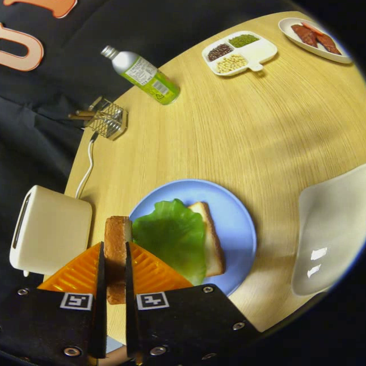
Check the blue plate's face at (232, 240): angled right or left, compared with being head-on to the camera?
left

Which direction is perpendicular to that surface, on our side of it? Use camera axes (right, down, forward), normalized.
(-0.62, -0.25, -0.74)

